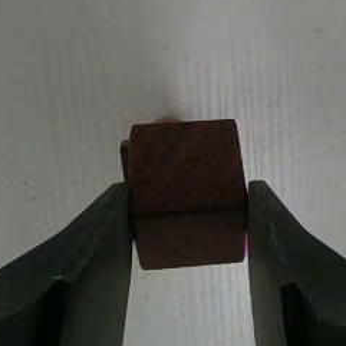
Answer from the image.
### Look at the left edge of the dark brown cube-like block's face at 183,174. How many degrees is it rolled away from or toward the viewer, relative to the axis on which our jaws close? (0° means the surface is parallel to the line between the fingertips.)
Toward the viewer by 4 degrees.

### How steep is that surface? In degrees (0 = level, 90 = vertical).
32 degrees.

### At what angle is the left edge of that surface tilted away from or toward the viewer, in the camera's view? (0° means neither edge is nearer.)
Toward the viewer by 1 degree.

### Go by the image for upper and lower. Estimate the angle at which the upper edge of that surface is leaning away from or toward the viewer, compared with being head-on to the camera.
Away from the viewer by 21 degrees.

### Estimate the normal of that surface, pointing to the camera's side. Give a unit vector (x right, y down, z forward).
x=0.00, y=-0.36, z=-0.93

